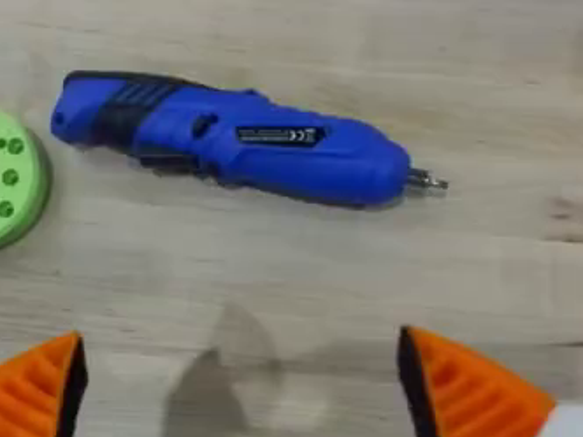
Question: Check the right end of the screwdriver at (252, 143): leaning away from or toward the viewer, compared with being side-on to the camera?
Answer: toward

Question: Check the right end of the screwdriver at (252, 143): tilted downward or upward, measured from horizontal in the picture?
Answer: down

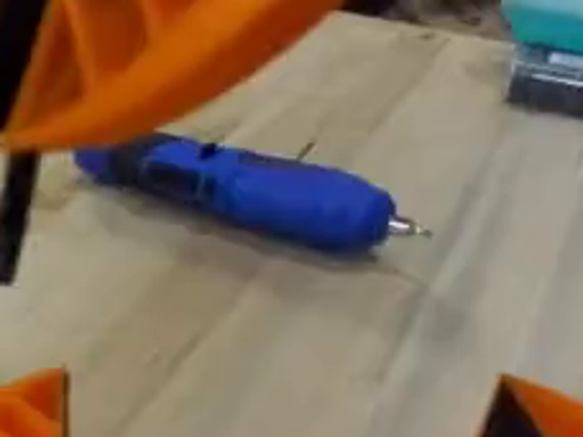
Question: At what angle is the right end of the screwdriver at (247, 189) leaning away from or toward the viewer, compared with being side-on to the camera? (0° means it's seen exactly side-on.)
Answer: toward by 19 deg

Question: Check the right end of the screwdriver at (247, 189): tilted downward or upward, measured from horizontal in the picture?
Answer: down

